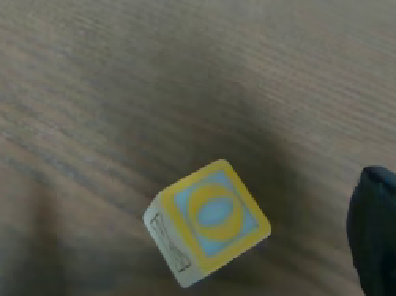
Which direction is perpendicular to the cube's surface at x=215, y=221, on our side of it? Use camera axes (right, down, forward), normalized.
(0.26, -0.32, -0.91)

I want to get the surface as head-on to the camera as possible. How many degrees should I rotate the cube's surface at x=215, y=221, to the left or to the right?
Turn it left by 17 degrees

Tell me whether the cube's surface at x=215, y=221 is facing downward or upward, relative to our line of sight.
Up

